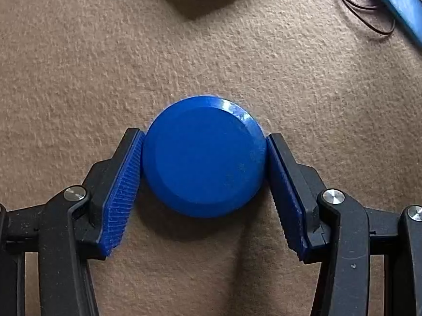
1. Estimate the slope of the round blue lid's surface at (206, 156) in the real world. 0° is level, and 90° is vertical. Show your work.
Normal (right, down, forward): (0.06, -0.08, -0.99)
Up: (0.07, -0.14, -0.99)
Result: 3 degrees
